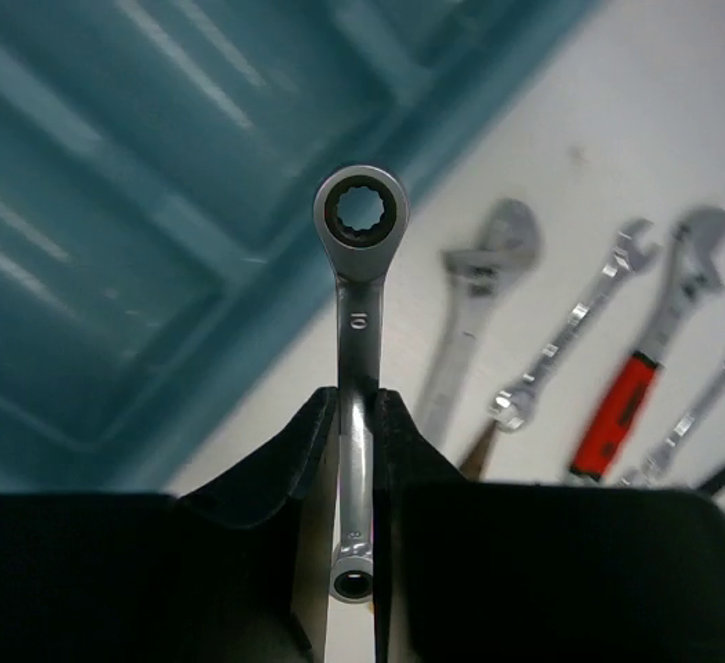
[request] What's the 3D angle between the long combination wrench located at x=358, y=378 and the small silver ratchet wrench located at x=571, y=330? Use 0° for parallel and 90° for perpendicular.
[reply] 42°.
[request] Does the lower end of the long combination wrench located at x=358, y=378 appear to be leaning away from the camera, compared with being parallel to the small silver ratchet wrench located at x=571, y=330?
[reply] Yes.
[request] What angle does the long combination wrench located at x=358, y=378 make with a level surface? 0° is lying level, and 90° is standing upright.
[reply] 10°.
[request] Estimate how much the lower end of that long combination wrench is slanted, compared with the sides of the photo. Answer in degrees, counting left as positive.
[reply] 1
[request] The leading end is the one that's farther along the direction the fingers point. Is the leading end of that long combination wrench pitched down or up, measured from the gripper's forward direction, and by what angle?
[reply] 65° up.
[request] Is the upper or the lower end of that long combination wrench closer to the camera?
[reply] Upper.
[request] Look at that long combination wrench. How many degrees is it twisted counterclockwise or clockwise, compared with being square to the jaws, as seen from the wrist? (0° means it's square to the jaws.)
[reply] 2° clockwise.
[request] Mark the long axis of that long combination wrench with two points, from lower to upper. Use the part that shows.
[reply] x=353, y=602 and x=363, y=165
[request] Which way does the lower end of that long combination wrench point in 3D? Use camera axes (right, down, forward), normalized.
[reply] (-0.02, 0.91, 0.41)
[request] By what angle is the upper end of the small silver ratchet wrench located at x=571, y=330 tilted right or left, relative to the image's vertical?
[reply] 37° right.
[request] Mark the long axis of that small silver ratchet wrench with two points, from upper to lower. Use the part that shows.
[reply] x=652, y=223 and x=496, y=427
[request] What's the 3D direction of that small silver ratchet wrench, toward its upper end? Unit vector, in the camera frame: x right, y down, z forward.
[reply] (0.61, -0.79, -0.01)
